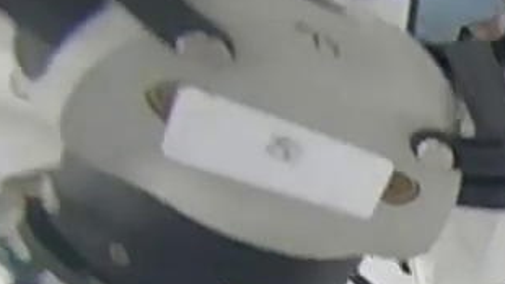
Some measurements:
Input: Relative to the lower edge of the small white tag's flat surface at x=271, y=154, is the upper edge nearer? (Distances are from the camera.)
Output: Yes
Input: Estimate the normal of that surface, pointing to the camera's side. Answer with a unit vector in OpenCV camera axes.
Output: [0.06, 0.52, -0.85]
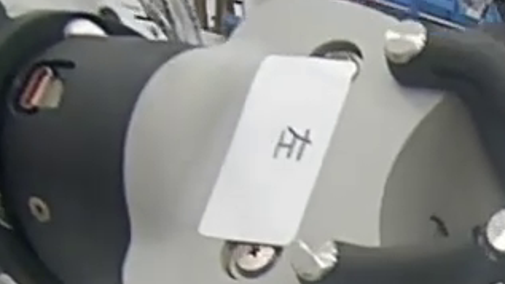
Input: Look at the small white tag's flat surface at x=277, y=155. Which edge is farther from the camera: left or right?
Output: Left
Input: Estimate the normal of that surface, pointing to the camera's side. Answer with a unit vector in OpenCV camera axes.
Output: [-0.50, -0.61, -0.62]
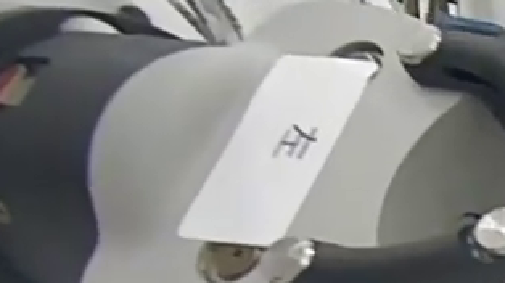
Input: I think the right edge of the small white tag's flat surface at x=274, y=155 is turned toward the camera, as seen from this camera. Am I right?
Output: Yes
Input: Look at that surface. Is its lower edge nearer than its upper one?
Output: Yes
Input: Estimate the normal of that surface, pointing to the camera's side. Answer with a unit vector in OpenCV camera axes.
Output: [-0.60, -0.58, -0.55]
